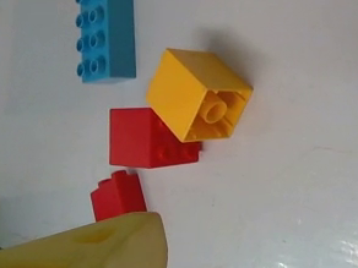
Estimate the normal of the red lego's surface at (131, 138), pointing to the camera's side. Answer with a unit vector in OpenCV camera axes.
(-0.78, 0.04, -0.62)

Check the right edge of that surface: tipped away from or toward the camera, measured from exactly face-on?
toward

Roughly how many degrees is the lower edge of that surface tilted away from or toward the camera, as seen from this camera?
away by 5°

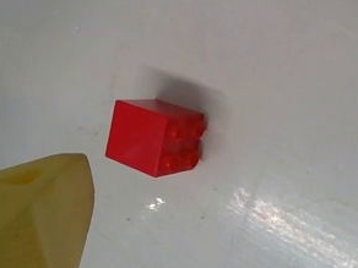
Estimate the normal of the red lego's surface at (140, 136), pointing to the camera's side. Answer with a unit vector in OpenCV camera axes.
(-0.64, 0.05, -0.77)

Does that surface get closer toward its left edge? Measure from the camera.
no

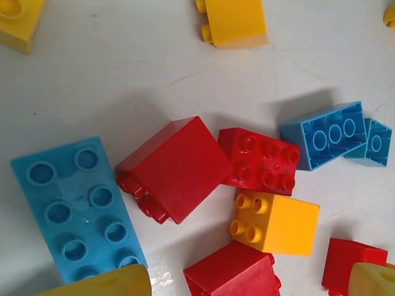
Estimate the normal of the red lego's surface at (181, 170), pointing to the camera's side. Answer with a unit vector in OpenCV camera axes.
(0.43, -0.02, -0.90)

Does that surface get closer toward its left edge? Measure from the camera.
yes

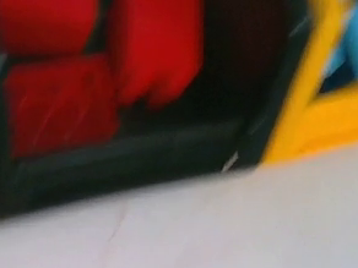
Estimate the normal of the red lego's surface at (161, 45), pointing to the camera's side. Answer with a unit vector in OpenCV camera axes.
(0.40, -0.25, -0.88)

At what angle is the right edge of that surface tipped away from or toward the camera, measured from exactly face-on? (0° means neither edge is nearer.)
away by 23°

